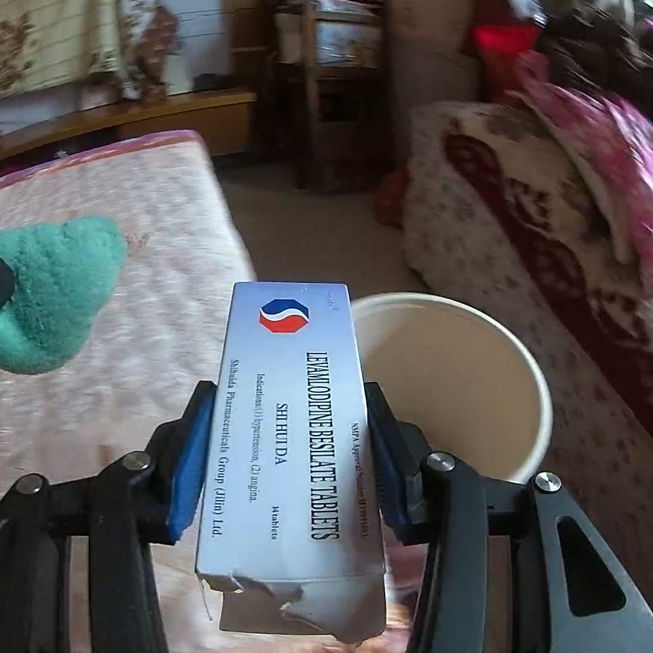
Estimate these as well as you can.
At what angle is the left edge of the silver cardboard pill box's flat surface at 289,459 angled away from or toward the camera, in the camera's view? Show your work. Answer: Normal (right, down, forward): [0.08, -0.72, -0.69]
Result: 1 degree toward
